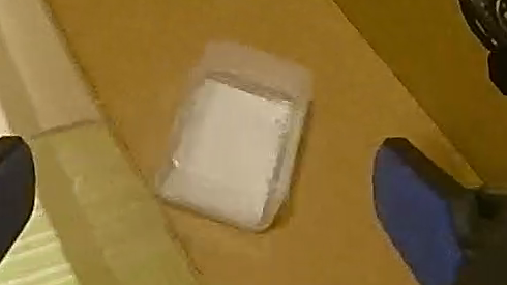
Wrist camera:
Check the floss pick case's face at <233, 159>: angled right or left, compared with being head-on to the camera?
right

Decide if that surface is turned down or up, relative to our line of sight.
up

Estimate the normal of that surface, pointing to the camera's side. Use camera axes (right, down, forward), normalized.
x=0.21, y=-0.56, z=-0.80

